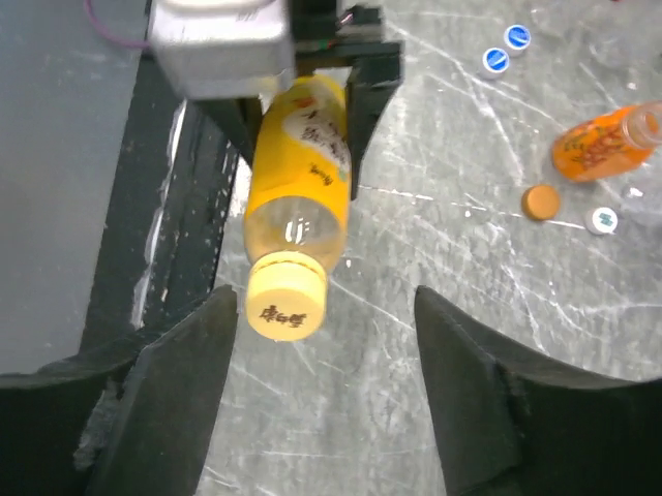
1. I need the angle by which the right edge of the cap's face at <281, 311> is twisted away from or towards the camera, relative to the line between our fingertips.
4 degrees away.
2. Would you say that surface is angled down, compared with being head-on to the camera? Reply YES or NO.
YES
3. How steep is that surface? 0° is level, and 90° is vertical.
36 degrees.
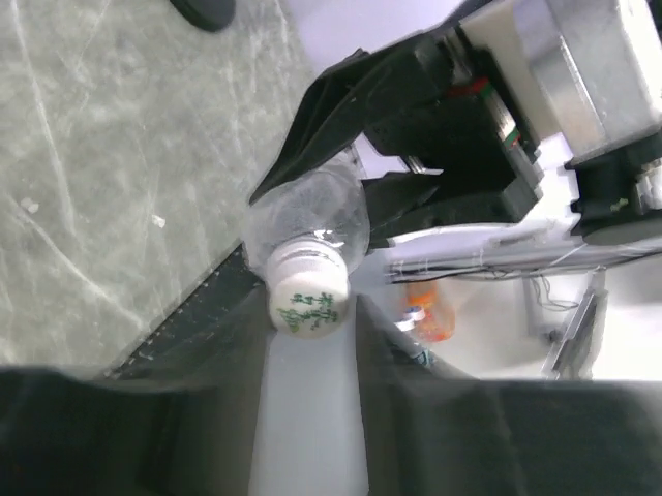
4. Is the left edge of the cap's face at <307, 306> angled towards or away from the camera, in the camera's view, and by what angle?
1 degree towards.
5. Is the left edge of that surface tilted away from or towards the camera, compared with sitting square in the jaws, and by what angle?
5 degrees towards.
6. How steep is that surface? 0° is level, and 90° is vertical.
62 degrees.
